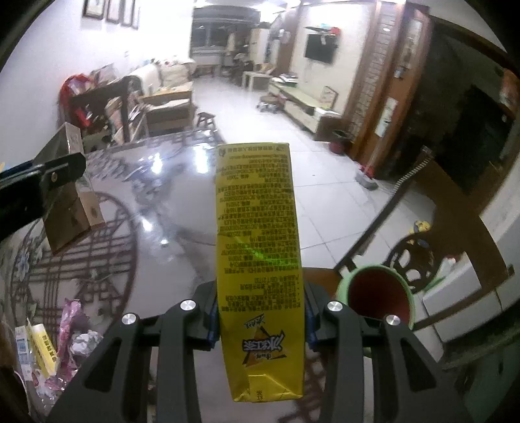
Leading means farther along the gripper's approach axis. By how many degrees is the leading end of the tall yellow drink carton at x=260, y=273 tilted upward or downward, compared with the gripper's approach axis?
62° up

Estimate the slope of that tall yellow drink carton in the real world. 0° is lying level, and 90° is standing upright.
28°

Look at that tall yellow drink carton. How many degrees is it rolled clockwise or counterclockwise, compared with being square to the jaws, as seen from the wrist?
4° CCW

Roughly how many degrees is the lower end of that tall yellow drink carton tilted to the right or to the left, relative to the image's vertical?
3° right

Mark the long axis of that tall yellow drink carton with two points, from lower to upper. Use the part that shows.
x=267, y=402 and x=253, y=142

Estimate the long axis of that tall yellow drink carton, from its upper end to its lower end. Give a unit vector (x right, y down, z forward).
x=0.05, y=0.96, z=-0.26

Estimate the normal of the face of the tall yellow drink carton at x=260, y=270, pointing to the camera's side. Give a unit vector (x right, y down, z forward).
x=0.01, y=-0.26, z=-0.97

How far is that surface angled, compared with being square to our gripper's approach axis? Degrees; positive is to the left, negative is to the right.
-1

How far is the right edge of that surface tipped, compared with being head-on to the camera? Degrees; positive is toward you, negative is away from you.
-1

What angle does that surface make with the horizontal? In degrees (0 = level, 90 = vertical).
30°

